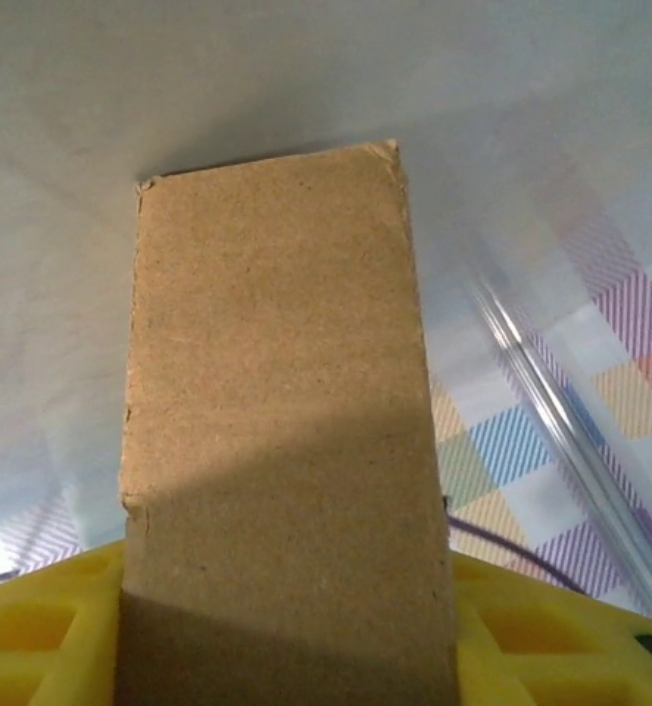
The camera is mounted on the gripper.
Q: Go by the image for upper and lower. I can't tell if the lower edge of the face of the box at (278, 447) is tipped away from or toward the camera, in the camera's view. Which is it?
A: Toward.
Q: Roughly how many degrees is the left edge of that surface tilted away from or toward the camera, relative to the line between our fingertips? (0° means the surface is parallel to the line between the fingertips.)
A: 9 deg away.
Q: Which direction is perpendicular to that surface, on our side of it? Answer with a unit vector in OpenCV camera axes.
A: [-0.07, -0.32, -0.94]
